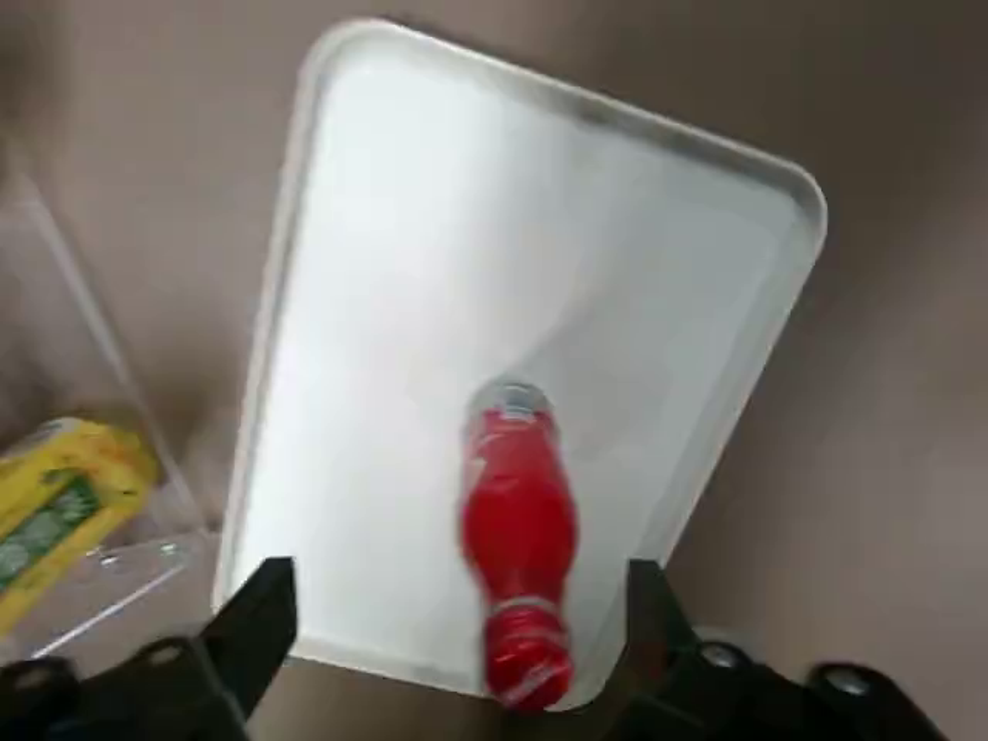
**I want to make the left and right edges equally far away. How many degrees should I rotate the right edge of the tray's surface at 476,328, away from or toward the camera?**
Turn it away from the camera by 1°.

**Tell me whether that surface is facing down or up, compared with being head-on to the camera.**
Down.

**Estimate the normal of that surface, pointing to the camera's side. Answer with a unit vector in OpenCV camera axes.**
(0.01, 0.34, -0.94)

